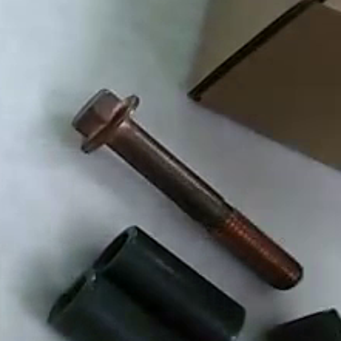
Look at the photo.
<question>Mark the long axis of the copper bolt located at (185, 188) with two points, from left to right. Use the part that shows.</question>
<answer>(86, 103) and (295, 284)</answer>
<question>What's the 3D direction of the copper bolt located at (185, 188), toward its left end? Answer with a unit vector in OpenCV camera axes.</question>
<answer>(-0.70, -0.67, -0.27)</answer>
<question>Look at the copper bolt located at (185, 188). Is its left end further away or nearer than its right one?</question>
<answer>Nearer.</answer>
